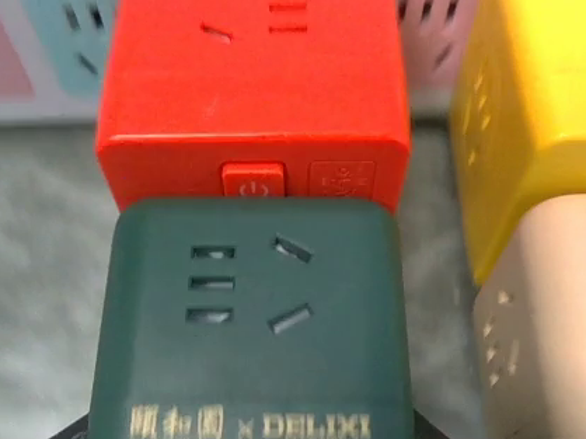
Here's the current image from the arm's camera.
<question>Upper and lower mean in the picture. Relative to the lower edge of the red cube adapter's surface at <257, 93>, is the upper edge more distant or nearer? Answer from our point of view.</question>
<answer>more distant</answer>
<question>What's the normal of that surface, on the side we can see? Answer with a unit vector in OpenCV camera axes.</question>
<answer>[-0.03, -0.53, -0.85]</answer>
